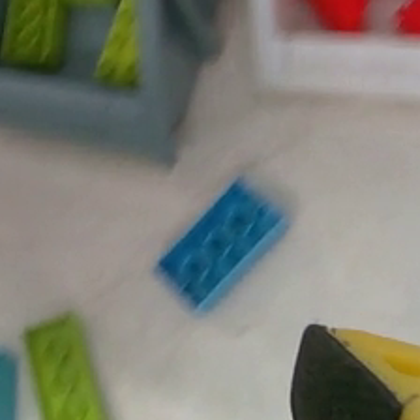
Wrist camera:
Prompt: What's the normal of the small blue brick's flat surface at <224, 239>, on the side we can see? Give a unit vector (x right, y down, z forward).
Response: [-0.24, -0.16, -0.96]

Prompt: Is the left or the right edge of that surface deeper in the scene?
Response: the left edge

